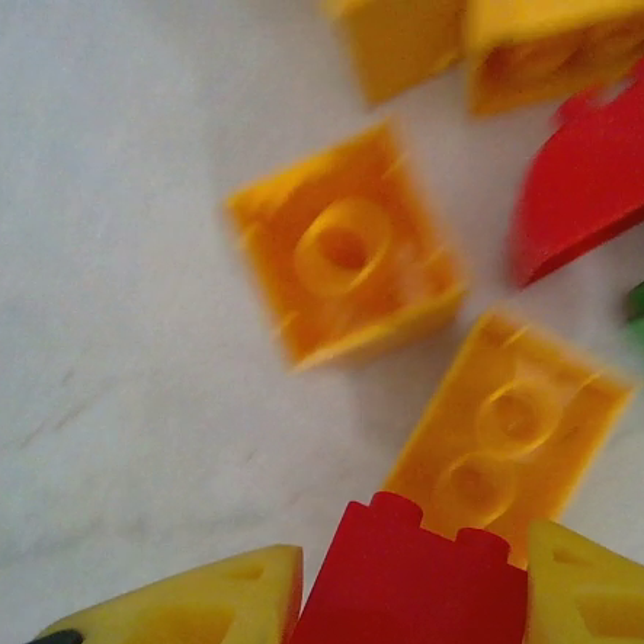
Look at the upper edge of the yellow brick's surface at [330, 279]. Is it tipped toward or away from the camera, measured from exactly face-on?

away

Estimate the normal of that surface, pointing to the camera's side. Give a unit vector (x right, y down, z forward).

(-0.19, -0.14, -0.97)

